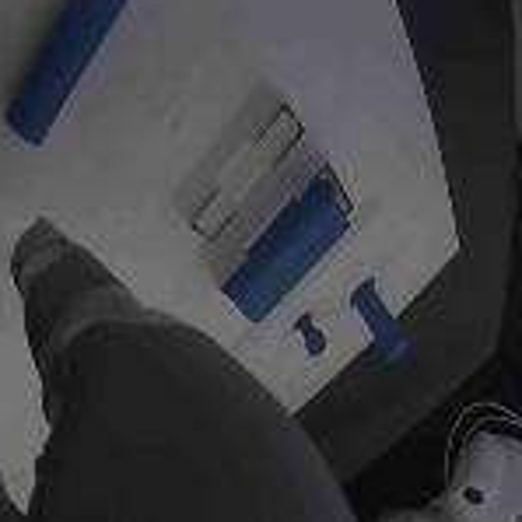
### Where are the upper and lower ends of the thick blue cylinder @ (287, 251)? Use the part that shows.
(338, 192) and (236, 308)

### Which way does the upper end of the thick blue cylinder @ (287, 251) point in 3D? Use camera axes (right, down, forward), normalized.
x=0.73, y=-0.66, z=-0.16

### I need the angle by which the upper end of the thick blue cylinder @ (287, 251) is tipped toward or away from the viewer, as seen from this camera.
toward the viewer by 7°

